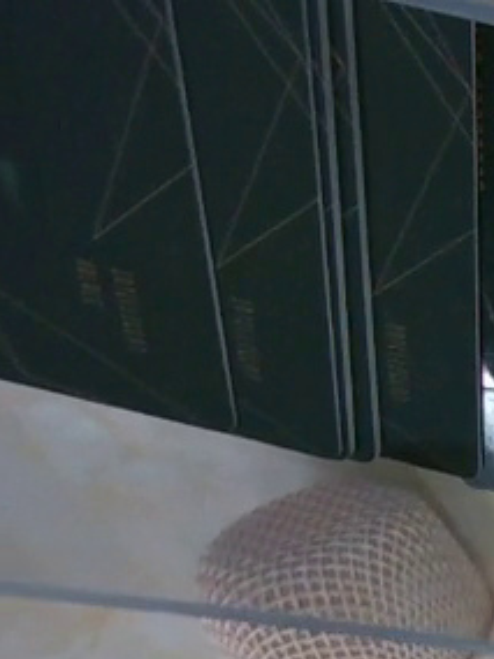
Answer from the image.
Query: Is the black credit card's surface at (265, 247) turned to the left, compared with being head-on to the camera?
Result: yes
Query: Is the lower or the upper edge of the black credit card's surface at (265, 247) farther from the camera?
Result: the lower edge
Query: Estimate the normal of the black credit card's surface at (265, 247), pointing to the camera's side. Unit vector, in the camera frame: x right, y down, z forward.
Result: [-0.51, 0.34, -0.79]
